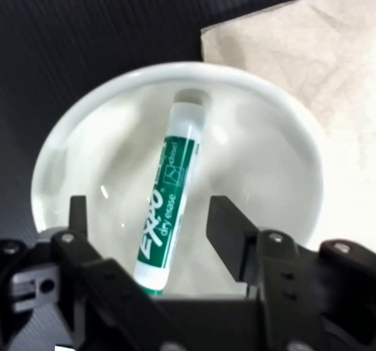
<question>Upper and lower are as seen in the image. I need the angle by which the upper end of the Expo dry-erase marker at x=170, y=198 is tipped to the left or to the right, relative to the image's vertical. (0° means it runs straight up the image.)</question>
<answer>14 degrees right.</answer>
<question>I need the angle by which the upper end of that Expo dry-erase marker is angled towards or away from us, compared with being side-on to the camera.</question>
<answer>3 degrees away.</answer>
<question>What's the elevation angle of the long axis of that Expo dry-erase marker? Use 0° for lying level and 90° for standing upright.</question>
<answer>31 degrees.</answer>
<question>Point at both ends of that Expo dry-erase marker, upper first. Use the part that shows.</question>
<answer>x=193, y=102 and x=147, y=294</answer>
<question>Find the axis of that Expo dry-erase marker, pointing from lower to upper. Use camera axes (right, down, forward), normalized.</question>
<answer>x=0.22, y=-0.97, z=0.12</answer>
